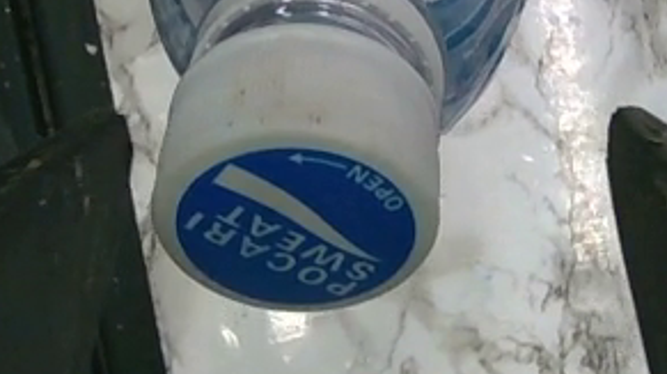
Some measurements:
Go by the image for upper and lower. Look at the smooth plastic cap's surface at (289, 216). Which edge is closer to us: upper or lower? Upper.
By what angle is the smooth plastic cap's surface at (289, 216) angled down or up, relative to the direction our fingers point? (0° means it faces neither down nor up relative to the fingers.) Up by 14 degrees.
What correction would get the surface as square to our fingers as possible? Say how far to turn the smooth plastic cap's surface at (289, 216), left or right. 0 degrees.
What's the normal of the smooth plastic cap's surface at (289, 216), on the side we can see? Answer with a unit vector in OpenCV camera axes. [-0.05, 0.74, -0.68]
